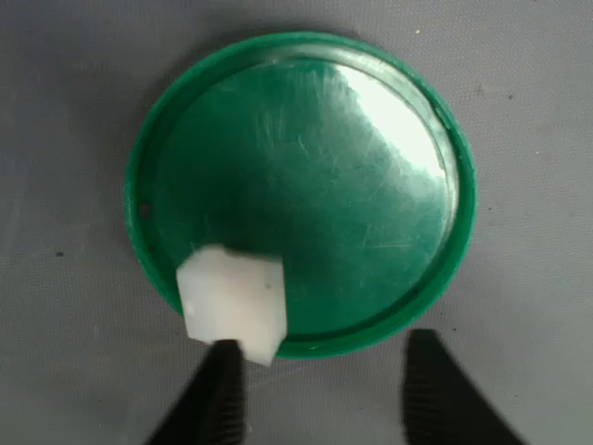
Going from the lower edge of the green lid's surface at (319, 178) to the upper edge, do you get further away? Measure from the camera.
no
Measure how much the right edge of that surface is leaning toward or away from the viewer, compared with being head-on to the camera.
3 degrees away
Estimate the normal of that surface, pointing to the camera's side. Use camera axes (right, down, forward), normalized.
x=0.02, y=0.41, z=-0.91
